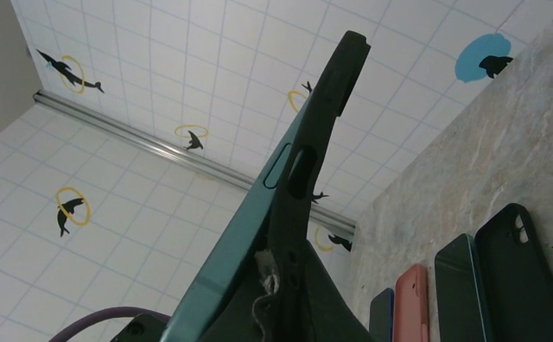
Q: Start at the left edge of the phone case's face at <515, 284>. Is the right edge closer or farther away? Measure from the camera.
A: closer
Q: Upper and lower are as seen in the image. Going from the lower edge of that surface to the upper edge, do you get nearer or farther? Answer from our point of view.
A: farther
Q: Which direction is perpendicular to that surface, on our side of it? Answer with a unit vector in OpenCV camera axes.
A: [-0.93, -0.38, -0.01]
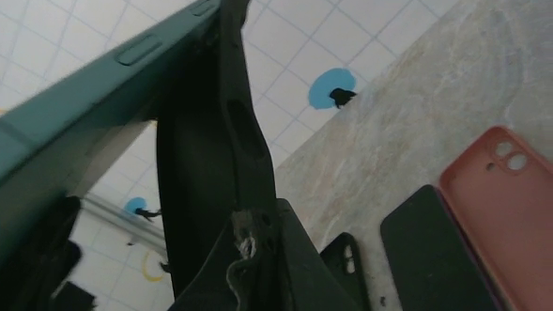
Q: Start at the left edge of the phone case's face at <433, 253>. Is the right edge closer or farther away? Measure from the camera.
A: closer
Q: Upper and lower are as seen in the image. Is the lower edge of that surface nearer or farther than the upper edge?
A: nearer
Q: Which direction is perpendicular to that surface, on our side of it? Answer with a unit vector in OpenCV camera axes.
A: [-0.83, -0.44, -0.33]
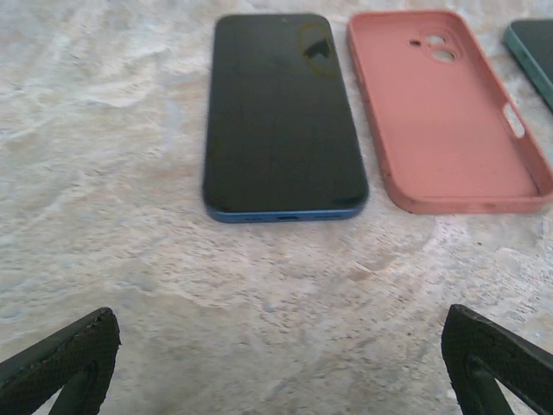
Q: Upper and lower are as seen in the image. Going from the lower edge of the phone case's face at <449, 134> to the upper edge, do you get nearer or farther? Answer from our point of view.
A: farther
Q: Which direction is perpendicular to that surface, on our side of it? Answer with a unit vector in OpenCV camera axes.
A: [0.04, -0.55, -0.84]
